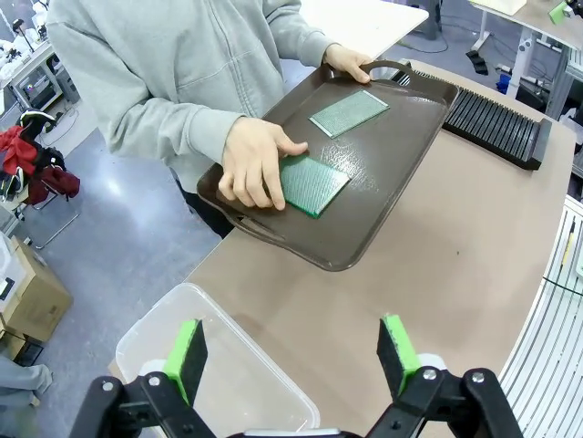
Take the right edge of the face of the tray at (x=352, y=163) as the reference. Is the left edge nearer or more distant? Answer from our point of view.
More distant.
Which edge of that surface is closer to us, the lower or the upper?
Lower.
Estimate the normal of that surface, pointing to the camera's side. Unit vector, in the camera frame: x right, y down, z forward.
(-0.27, -0.56, -0.79)
